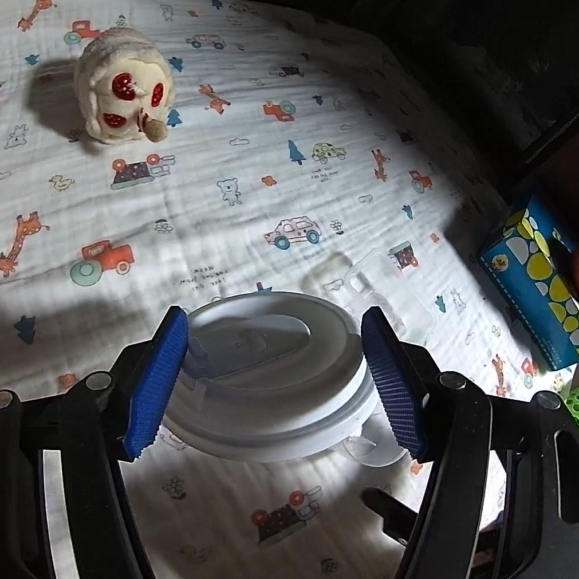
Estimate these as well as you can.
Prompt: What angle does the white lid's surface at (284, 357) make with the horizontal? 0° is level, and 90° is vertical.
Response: 36°

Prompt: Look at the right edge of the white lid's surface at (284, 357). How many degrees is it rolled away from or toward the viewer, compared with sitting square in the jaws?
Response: toward by 7°

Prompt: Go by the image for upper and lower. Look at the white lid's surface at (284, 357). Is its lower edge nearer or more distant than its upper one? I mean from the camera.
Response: nearer

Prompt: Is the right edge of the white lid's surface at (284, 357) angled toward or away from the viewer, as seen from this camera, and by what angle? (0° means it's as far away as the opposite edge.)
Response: toward by 5°

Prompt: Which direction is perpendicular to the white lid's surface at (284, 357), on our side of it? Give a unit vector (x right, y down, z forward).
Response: [-0.07, -0.70, -0.71]

